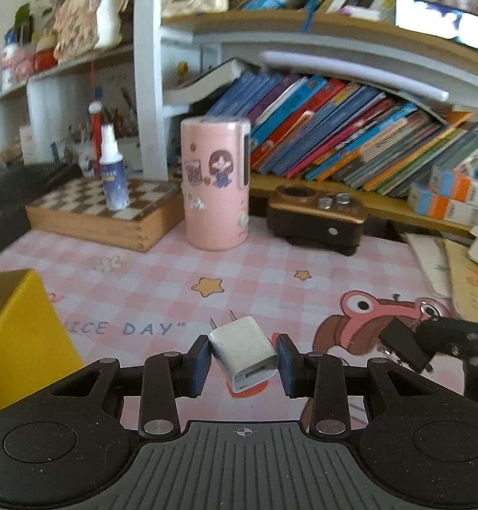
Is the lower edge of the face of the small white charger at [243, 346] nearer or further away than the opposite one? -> Nearer.
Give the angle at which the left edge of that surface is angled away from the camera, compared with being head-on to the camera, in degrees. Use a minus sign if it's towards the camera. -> 7
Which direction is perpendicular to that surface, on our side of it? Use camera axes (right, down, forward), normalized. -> [-0.12, -0.75, -0.65]
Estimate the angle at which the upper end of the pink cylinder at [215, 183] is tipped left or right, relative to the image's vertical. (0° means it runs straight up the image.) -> 1° right.
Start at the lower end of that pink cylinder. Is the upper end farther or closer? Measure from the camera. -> Closer.
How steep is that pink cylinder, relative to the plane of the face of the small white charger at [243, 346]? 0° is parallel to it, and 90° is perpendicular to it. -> 77°.
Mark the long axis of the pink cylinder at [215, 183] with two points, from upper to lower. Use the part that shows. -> [216, 116] and [215, 250]
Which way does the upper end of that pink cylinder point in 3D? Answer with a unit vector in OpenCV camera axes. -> [0.04, -0.85, -0.53]
